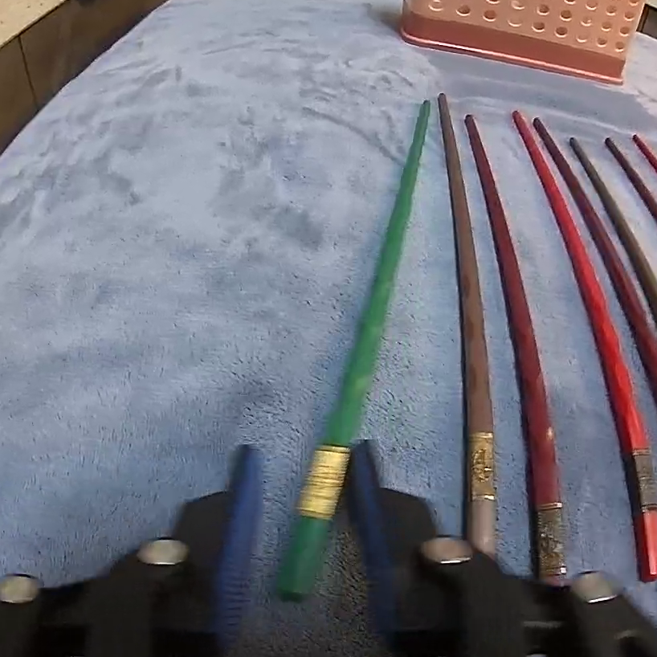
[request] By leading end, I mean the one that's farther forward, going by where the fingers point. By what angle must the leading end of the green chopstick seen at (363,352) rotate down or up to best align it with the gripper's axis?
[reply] turn it 38° down
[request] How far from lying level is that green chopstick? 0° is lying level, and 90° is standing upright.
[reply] 1°
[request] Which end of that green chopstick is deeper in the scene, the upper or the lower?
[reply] the upper end
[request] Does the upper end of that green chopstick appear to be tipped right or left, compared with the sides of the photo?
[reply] right
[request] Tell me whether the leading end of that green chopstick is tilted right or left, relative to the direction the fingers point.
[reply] right
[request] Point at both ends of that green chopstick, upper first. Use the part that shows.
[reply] (427,101) and (288,599)
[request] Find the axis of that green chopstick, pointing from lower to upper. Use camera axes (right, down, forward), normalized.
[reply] (0.26, -0.76, 0.59)
